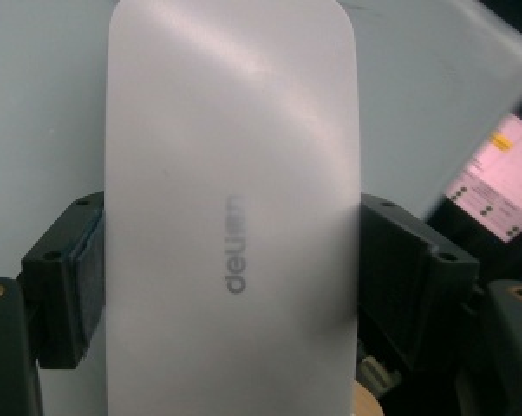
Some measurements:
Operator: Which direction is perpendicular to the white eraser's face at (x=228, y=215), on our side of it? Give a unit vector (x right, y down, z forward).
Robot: x=0.19, y=-0.01, z=-0.98
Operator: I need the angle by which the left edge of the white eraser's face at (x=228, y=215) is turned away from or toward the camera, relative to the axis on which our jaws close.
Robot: toward by 1°
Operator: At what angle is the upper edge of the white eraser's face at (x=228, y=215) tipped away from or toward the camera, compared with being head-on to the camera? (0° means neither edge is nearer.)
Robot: 0°
